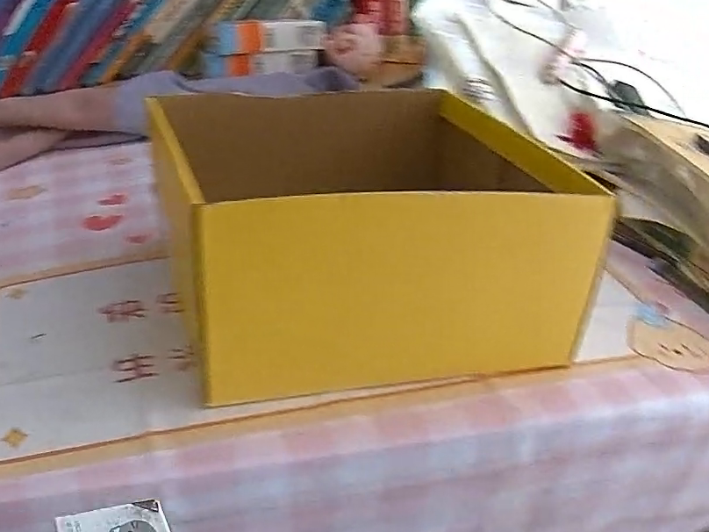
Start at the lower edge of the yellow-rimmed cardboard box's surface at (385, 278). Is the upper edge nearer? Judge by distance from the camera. yes
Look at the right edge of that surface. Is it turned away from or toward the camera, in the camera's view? away
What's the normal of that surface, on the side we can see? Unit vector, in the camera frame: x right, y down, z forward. x=0.34, y=0.49, z=-0.80
